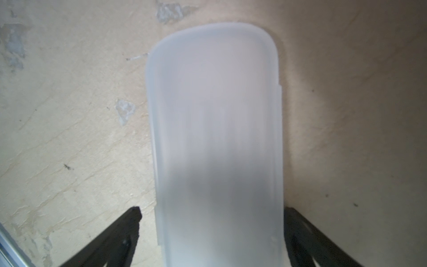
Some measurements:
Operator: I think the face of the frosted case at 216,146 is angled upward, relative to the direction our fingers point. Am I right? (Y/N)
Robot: Y
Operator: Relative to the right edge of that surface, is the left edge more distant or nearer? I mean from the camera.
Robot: more distant
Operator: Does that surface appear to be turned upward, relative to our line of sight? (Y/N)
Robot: N
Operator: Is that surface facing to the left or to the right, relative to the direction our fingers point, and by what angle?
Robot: left by 11°
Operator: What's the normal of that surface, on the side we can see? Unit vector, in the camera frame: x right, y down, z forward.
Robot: [-0.16, 0.12, -0.98]
